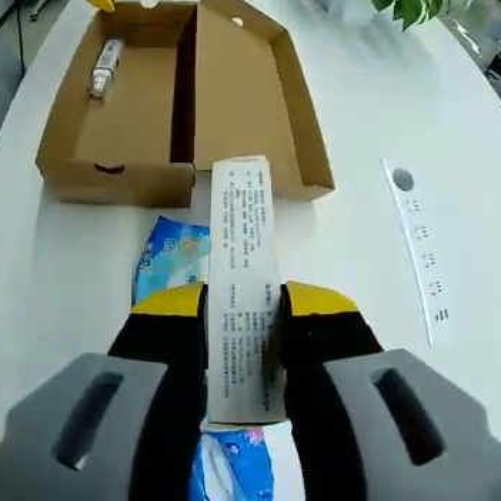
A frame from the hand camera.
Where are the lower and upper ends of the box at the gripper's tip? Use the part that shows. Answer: (x=242, y=425) and (x=244, y=157)
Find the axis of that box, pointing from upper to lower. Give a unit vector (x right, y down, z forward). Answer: [0.00, 0.93, -0.36]
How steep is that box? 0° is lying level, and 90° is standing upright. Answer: 5 degrees
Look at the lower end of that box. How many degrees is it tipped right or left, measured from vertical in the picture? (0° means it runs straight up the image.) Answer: 0 degrees
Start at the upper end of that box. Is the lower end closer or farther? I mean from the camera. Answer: Closer
